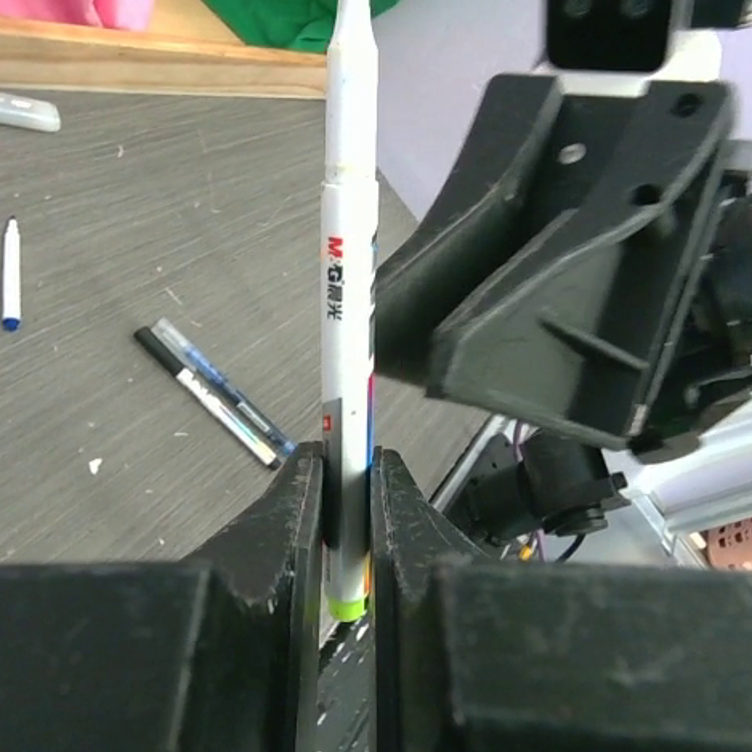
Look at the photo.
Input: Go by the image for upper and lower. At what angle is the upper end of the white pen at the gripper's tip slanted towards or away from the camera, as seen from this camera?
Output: Towards the camera by 21°
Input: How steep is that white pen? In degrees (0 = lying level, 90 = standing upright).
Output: 41°
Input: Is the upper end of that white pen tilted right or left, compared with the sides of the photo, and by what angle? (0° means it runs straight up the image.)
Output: Right by 1°
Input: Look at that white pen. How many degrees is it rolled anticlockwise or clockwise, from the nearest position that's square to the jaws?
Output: 0°
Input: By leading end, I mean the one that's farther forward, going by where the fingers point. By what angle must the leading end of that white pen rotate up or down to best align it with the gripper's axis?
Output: Turn it down by 62°
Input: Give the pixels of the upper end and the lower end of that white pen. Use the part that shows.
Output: (355, 0) and (344, 621)
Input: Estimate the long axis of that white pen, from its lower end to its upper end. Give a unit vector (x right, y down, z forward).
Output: (0.03, -0.93, -0.36)
